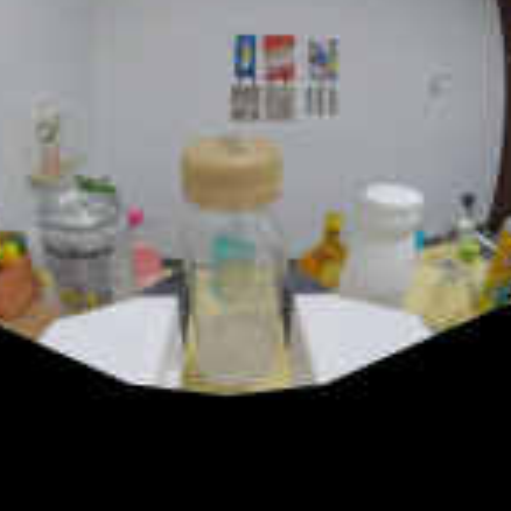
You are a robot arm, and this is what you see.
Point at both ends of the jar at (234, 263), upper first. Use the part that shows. (229, 137) and (239, 383)
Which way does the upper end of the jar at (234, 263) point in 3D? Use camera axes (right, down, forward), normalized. x=-0.01, y=-0.84, z=-0.55
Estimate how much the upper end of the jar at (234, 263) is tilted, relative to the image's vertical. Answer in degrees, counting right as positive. -2
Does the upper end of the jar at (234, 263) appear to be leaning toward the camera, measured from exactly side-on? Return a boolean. True
